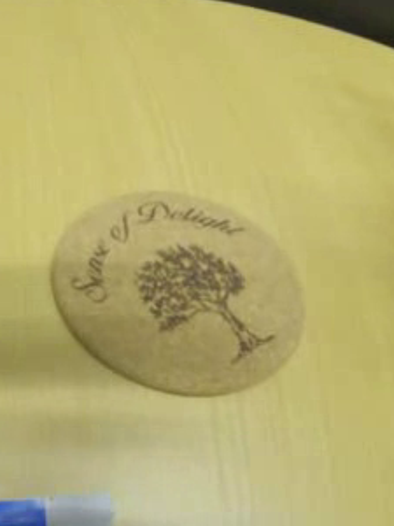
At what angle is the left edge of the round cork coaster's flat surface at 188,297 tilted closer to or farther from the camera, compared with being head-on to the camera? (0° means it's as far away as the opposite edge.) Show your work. Normal (right, down, forward): [0.27, -0.57, -0.78]
Result: Closer by 18 degrees
